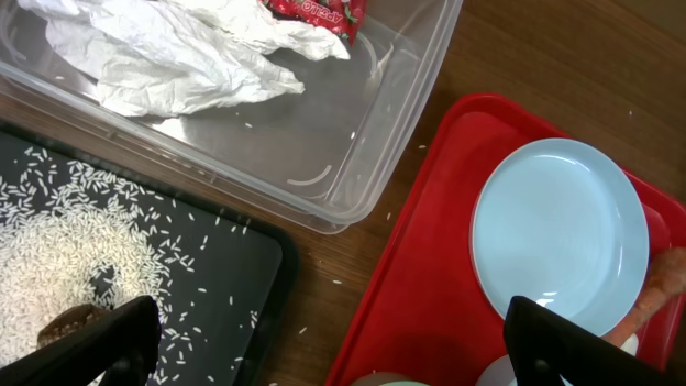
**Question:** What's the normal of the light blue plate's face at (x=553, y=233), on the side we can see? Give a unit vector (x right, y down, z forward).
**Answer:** [0.20, -0.07, -0.98]

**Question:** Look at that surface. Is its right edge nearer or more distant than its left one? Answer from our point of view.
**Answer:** More distant.

